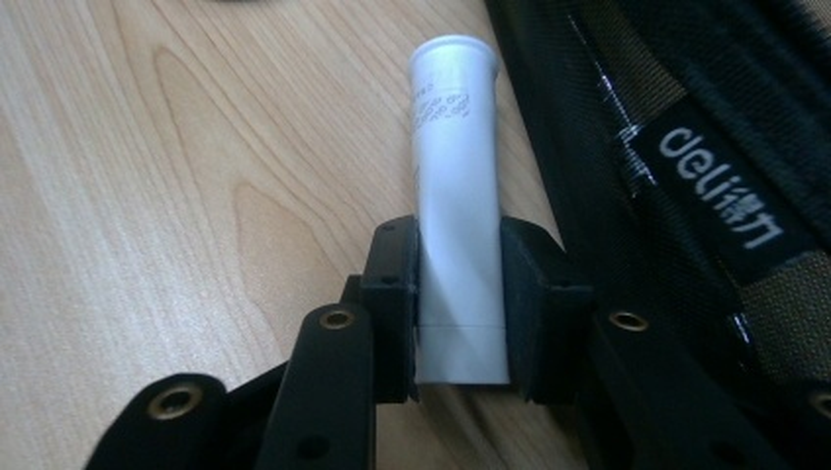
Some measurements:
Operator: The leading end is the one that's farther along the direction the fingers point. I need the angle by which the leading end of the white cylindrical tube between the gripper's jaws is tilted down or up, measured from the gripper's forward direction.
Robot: 56 degrees up
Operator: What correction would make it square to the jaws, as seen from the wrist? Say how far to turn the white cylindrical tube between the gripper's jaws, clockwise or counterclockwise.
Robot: Turn it 1 degree clockwise
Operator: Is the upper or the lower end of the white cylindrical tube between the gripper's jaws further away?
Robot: Upper
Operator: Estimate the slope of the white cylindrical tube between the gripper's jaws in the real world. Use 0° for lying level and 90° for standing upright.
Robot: 6 degrees
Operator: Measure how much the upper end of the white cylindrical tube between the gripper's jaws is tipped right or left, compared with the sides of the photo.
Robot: 2 degrees left
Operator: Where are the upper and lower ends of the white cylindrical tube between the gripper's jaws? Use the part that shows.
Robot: <452, 35> and <467, 383>
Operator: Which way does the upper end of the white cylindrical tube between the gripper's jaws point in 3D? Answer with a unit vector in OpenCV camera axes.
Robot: (-0.01, -0.96, 0.27)
